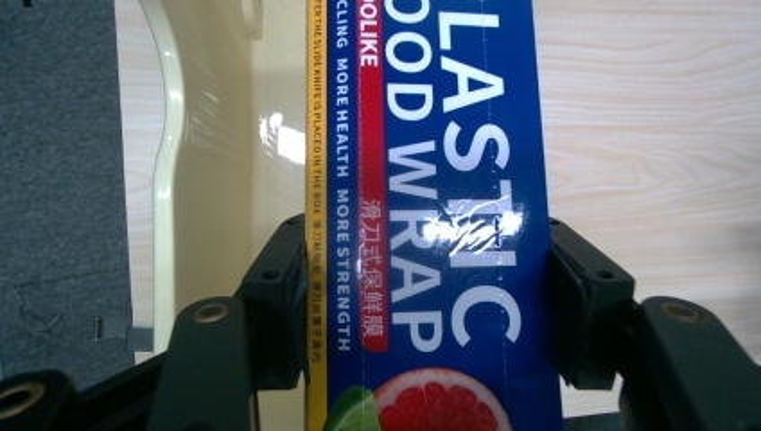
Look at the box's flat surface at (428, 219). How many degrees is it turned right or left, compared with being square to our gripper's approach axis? 3 degrees right
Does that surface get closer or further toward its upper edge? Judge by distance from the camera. further
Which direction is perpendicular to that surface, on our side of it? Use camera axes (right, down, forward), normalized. [0.05, -0.15, -0.99]
